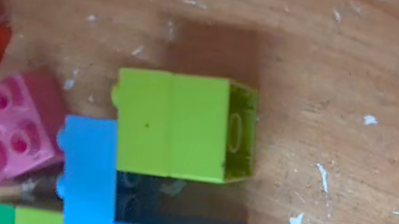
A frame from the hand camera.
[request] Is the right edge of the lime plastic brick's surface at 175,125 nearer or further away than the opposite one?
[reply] nearer
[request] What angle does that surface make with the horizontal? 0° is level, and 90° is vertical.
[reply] 2 degrees
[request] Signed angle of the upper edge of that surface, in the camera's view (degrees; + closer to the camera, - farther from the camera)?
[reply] -2
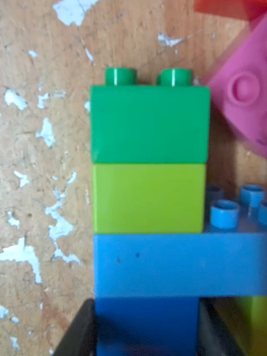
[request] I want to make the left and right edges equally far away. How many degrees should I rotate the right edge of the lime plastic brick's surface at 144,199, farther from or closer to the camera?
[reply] turn it 2 degrees closer to the camera
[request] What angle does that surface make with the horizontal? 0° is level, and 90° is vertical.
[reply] 2 degrees
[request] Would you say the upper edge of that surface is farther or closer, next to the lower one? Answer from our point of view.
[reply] closer
